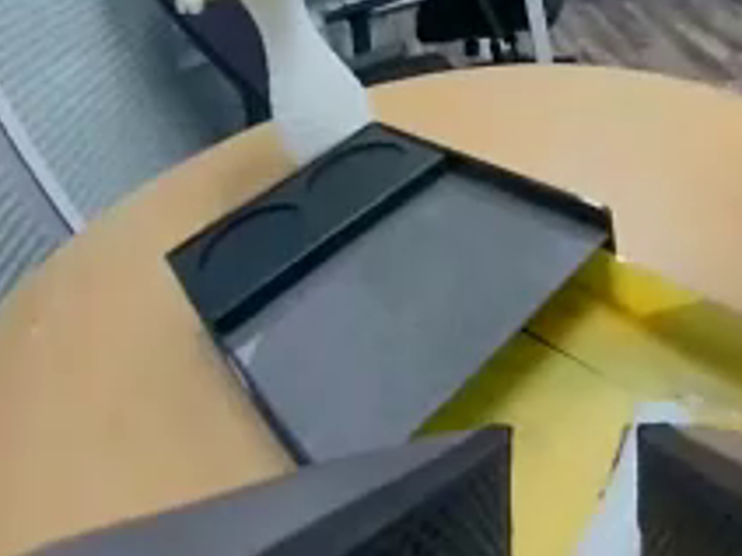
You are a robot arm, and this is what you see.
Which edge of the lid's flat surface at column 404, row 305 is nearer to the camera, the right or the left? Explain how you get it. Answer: Normal (right, down, forward): [-0.36, -0.66, -0.66]
Result: the right edge
